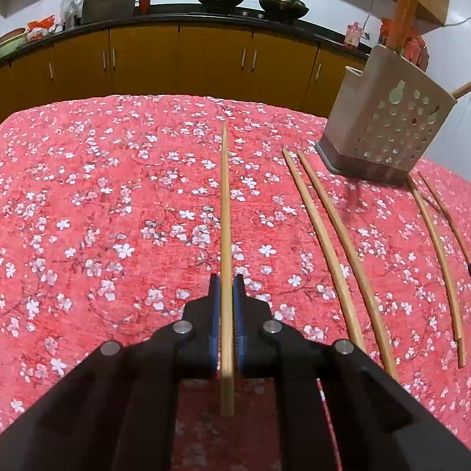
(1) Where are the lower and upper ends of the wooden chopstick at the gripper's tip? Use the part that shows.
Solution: 228,416 and 224,120
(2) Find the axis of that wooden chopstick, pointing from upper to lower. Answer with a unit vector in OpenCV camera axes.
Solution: [0.03, 0.76, -0.65]
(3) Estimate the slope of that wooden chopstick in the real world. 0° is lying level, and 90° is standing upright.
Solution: 5°
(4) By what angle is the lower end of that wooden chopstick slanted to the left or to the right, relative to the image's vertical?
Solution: right by 1°
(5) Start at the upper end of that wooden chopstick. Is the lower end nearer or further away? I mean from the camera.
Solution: nearer
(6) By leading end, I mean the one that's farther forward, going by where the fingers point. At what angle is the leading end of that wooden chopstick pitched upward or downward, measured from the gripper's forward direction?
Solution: up by 31°
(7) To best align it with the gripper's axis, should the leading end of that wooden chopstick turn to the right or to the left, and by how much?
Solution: 0°
